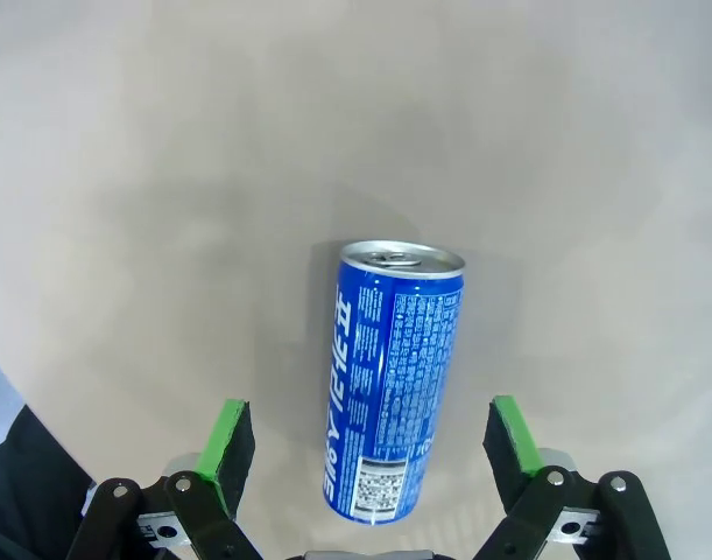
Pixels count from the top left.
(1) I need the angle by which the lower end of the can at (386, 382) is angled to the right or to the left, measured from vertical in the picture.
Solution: left by 8 degrees
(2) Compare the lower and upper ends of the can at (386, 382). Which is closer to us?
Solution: upper
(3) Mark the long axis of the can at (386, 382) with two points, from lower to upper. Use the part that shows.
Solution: (363, 522) and (404, 242)
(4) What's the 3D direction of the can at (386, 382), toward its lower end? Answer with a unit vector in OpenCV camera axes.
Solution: (-0.09, 0.96, 0.27)
